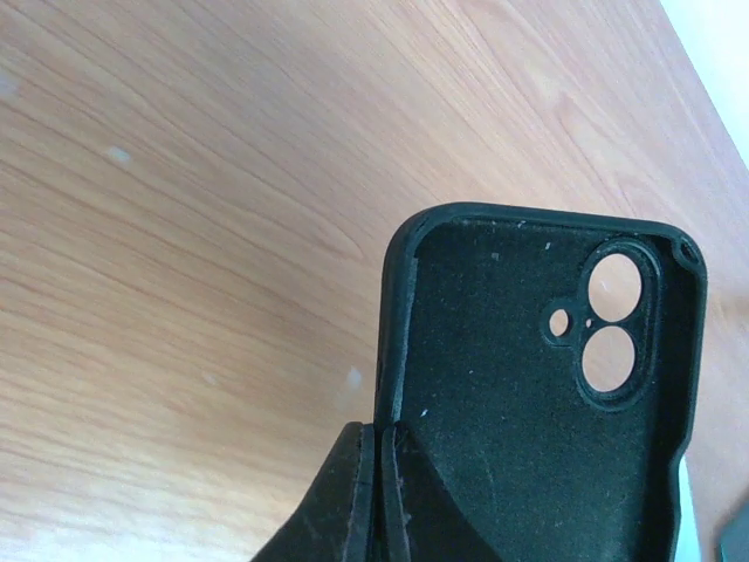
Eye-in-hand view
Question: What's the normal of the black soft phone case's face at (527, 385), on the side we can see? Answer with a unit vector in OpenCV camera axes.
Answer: x=0.34, y=0.06, z=-0.94

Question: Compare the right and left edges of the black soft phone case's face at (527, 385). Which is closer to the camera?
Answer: left

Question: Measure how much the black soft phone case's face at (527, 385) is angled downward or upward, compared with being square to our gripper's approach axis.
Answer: 20 degrees up

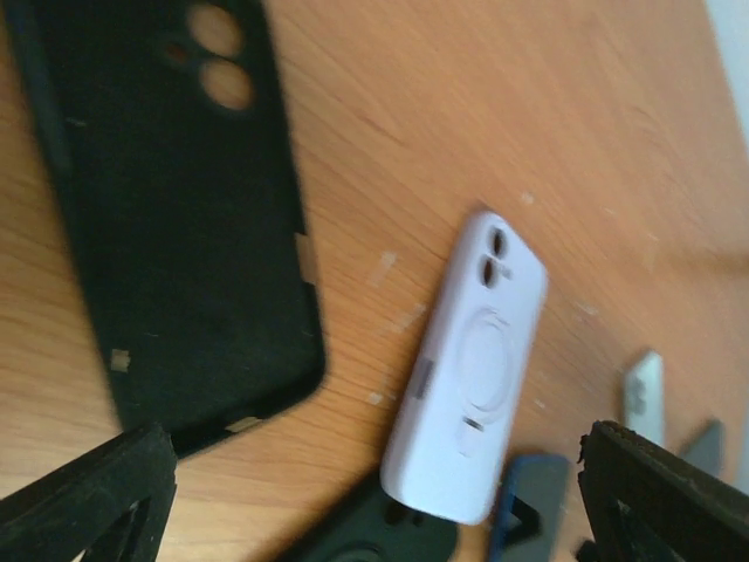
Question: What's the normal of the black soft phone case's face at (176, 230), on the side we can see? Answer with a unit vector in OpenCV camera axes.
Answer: x=0.64, y=0.07, z=-0.77

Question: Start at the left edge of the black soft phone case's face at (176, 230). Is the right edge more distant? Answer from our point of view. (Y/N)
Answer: Y

